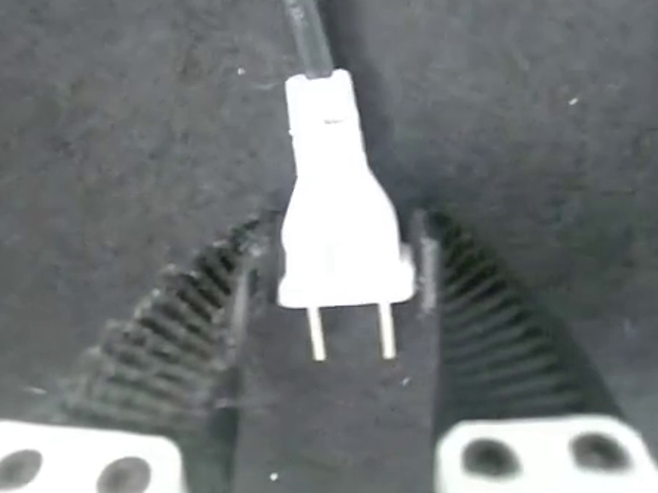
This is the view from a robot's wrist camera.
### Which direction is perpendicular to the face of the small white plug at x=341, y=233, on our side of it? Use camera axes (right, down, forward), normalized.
[-0.02, 0.35, -0.94]

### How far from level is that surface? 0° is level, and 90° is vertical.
10°.

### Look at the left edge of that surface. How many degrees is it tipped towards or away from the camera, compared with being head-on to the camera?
0°.

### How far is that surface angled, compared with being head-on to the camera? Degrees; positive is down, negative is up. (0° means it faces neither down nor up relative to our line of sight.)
20

